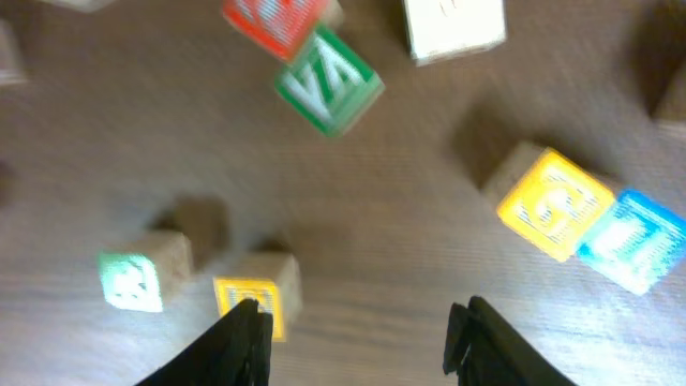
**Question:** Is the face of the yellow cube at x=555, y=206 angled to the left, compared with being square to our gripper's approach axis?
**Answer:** yes

